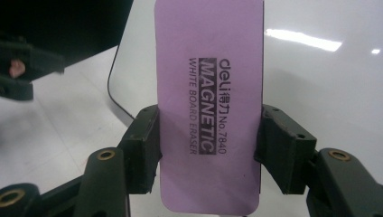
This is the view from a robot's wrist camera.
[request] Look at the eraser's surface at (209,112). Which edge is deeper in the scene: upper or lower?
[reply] lower
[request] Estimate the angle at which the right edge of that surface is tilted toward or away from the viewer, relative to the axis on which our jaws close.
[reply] toward by 7°
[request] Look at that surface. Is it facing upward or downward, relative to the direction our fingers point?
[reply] up
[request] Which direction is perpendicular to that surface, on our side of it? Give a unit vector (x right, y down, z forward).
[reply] x=-0.12, y=0.13, z=-0.98
